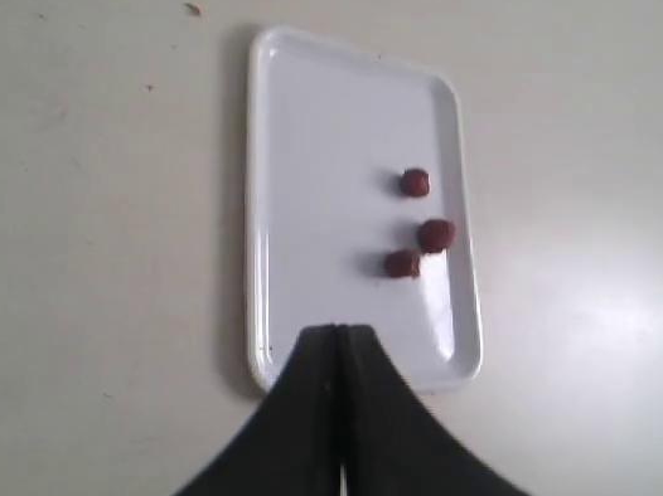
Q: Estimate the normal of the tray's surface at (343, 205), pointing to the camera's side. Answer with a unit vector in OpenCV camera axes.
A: (0.53, -0.18, -0.83)
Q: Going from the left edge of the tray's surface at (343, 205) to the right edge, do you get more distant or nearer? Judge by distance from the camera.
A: more distant
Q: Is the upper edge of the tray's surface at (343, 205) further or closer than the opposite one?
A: further
